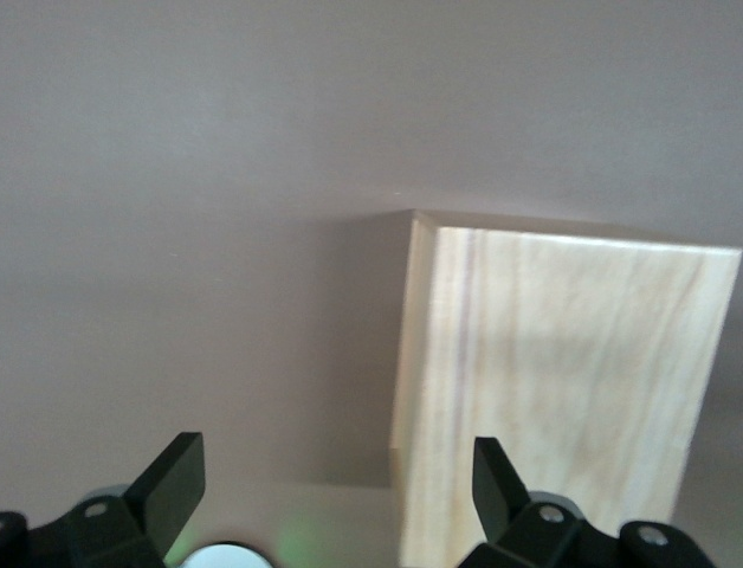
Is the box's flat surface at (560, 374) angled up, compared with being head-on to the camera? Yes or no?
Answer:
No.
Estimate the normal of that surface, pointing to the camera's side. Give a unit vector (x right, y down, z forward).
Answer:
x=0.02, y=0.23, z=-0.97
